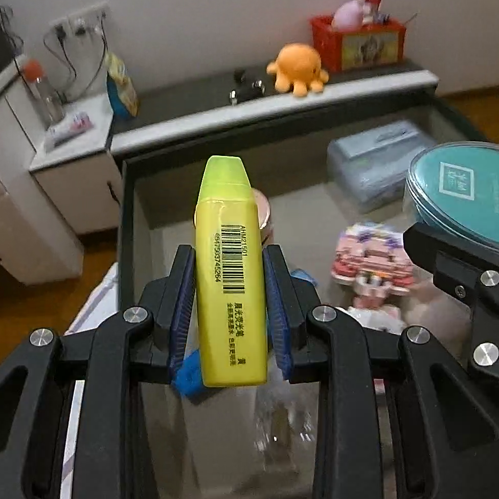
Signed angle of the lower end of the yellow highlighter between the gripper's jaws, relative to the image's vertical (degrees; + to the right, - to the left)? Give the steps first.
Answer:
Ends: lower 235,386; upper 223,155
Result: 3
